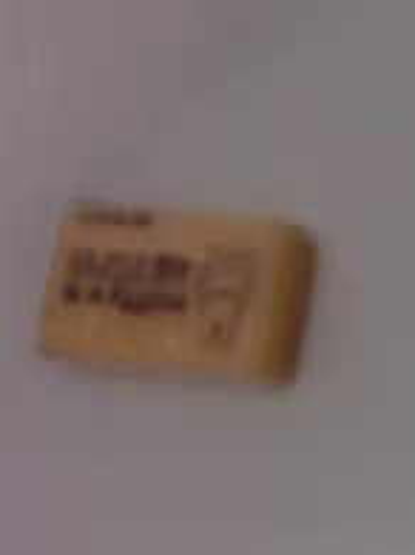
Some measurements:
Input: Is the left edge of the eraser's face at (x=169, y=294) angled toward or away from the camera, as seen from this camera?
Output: away
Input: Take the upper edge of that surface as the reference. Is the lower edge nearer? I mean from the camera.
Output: yes
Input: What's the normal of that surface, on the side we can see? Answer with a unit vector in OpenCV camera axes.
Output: [-0.39, -0.22, -0.89]
